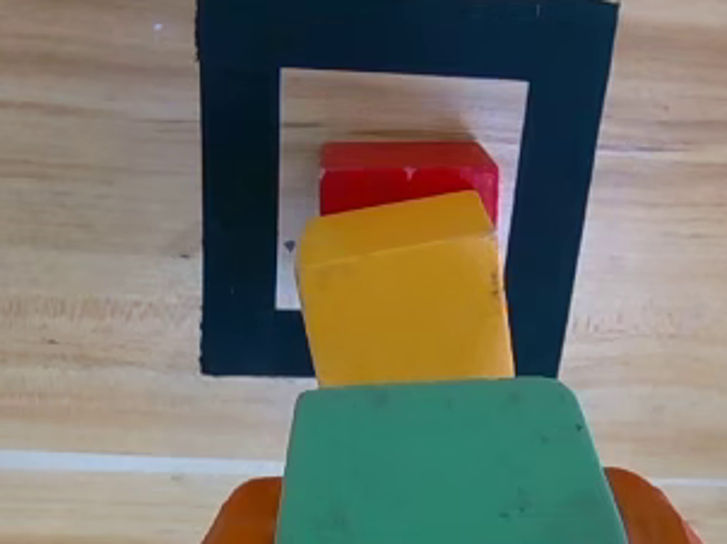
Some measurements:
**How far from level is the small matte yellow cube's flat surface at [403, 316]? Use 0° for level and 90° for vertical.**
2 degrees

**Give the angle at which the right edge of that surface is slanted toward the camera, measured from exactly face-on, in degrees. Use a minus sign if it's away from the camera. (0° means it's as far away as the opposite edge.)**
-3

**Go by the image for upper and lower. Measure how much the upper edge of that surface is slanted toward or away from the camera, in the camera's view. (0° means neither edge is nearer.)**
Toward the camera by 17 degrees

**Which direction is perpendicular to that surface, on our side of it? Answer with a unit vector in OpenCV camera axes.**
[0.01, 0.24, -0.97]

